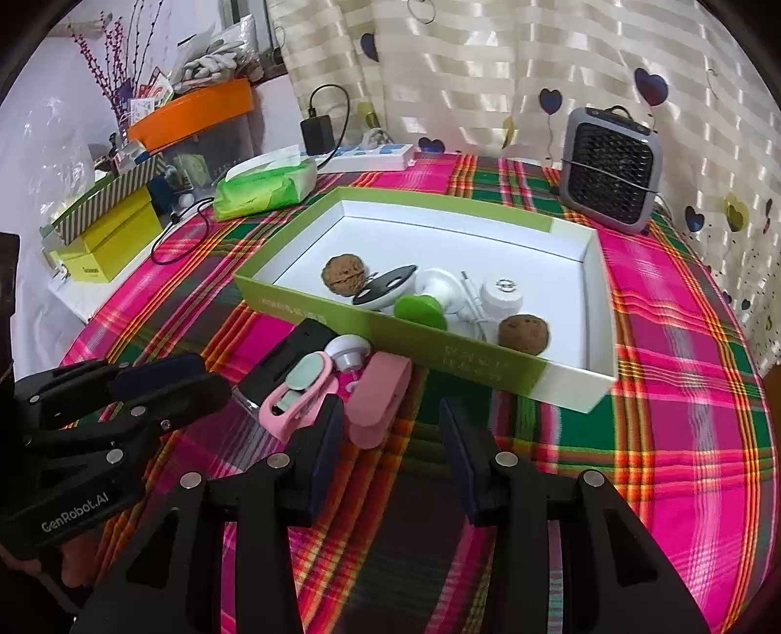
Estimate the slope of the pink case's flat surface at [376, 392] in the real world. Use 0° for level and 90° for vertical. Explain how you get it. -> Normal (right, down, forward): x=-0.03, y=-0.74, z=-0.67
Up: x=-0.09, y=-0.69, z=-0.72
Result: 5 degrees
